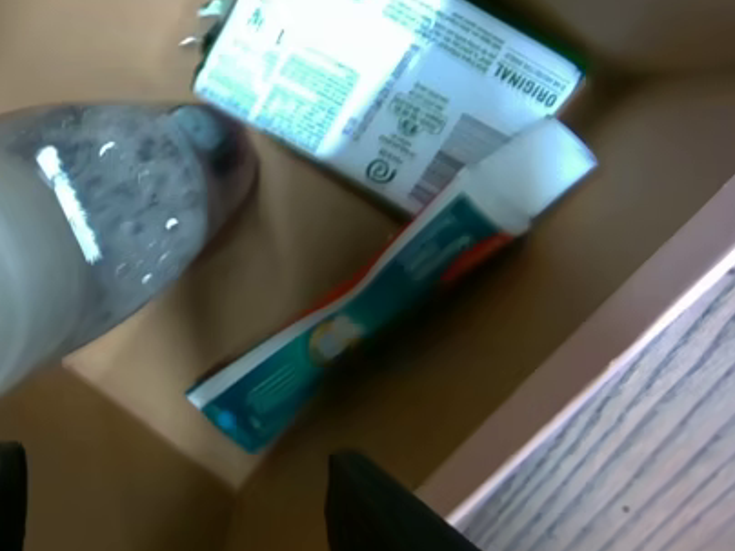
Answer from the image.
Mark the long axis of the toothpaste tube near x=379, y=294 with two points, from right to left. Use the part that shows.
x=572, y=134 and x=212, y=431
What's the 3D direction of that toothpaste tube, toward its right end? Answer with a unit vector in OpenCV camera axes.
[0.69, -0.62, -0.37]
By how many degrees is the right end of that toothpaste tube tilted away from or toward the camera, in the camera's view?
toward by 25 deg
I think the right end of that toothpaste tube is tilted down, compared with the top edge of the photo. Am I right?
no
